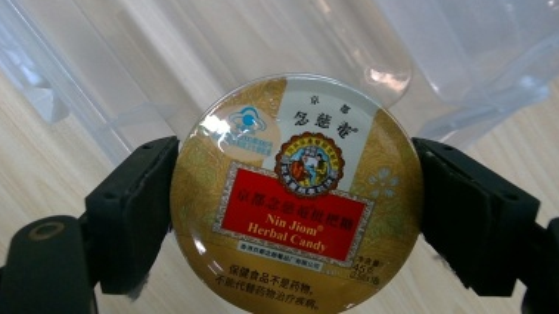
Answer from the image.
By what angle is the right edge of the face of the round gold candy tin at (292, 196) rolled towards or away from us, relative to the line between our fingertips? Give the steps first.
Normal (right, down, forward): (0.06, 0.16, -0.99)
Line between the fingertips: (1.00, 0.00, 0.05)
Result: 0 degrees
